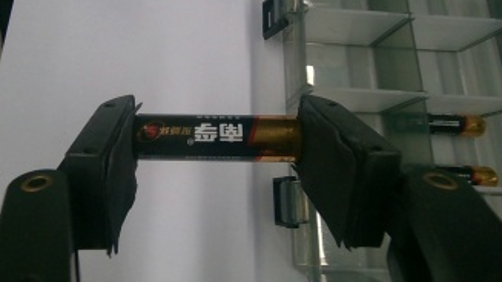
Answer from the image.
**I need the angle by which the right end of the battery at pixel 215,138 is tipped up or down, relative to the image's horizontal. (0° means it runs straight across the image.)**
down by 2°

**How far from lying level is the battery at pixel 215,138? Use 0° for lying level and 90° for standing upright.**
3°

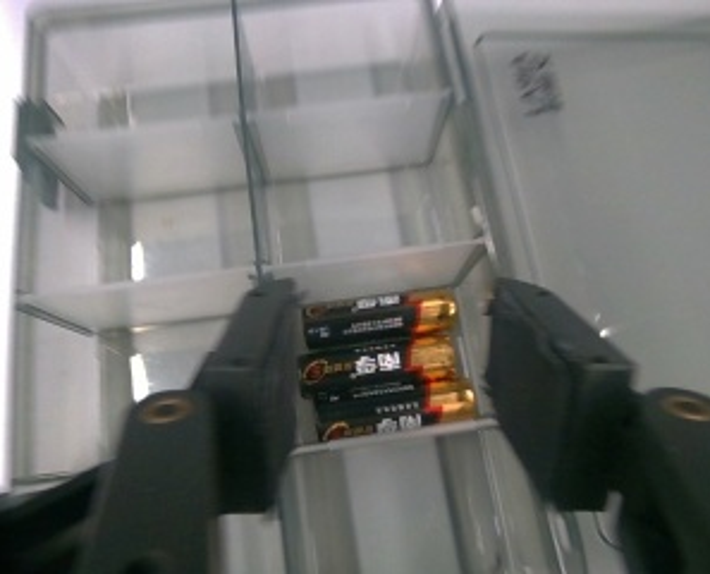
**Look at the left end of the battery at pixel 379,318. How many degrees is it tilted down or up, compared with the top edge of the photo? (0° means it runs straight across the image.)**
down by 8°

